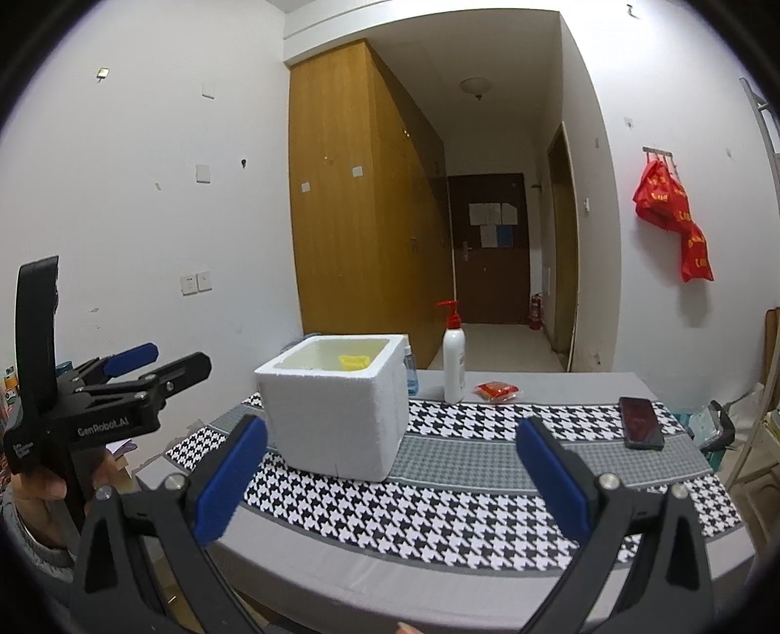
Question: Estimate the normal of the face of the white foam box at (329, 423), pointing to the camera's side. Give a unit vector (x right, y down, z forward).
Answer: x=-0.23, y=0.21, z=-0.95

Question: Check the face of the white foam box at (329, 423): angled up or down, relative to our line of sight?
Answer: Down.

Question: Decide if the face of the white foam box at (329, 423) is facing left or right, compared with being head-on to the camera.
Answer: Left.

